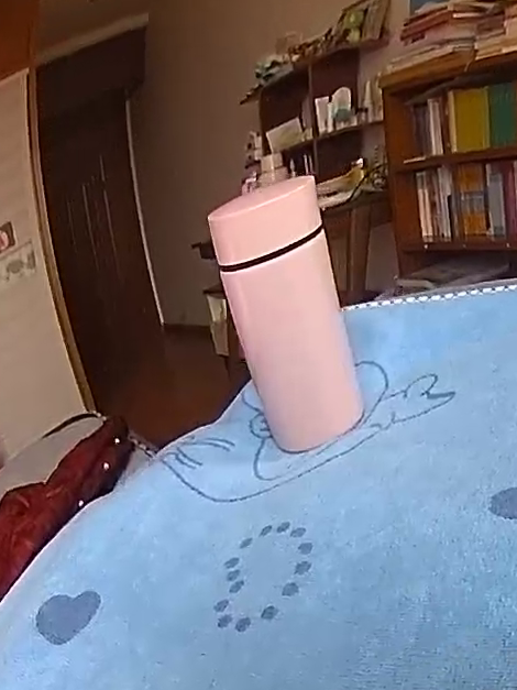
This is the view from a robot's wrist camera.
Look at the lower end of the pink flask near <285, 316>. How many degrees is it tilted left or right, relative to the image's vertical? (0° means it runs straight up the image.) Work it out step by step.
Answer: Ends: lower <317, 445>; upper <264, 185>
Result: 11 deg right
